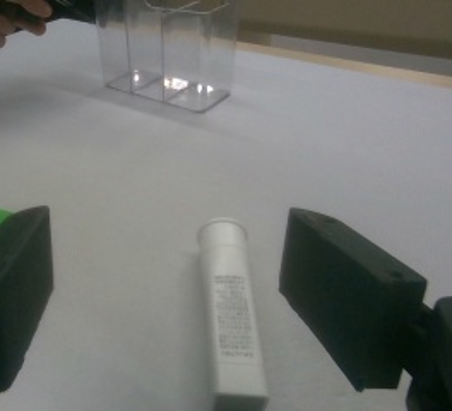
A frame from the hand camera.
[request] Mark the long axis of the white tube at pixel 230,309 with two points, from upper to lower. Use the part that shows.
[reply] 218,221 and 243,410
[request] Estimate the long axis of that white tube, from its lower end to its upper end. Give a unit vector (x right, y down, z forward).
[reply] [-0.11, -0.66, 0.74]
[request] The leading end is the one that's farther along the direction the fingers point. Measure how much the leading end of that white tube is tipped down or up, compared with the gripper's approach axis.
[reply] Up by 25 deg
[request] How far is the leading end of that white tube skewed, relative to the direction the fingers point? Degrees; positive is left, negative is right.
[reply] -5
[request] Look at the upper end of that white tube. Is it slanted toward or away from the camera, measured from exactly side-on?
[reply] Away
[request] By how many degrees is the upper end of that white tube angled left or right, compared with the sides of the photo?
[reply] Left by 8 deg
